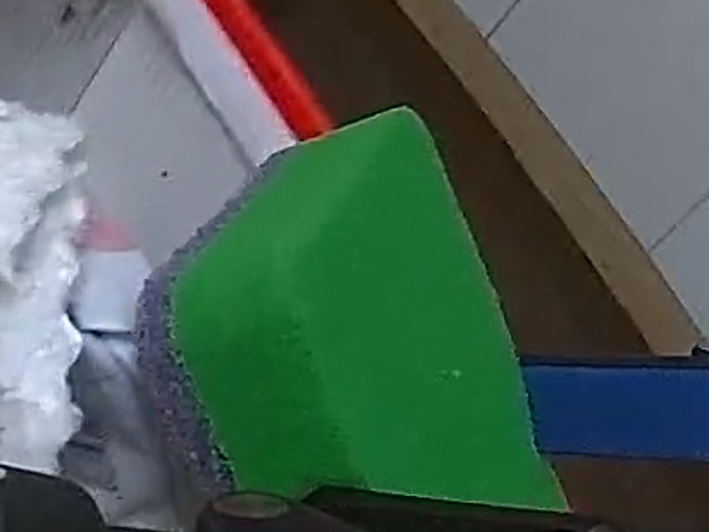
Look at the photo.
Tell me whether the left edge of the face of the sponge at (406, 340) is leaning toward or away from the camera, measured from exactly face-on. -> toward
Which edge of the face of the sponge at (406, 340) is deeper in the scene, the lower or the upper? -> upper
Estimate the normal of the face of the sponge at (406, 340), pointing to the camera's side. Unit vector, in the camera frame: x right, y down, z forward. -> x=0.84, y=-0.22, z=-0.50
